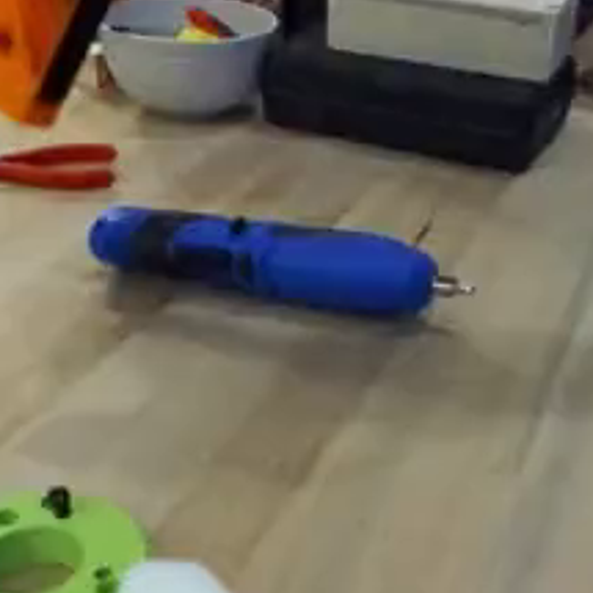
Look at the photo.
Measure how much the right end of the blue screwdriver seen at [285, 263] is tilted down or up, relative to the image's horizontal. down by 8°
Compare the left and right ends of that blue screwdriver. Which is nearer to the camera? right
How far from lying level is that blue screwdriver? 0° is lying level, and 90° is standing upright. 2°
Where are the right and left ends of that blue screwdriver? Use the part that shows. [472, 291] and [90, 234]
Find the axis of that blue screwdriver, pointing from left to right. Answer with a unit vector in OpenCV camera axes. (0.94, 0.14, -0.31)
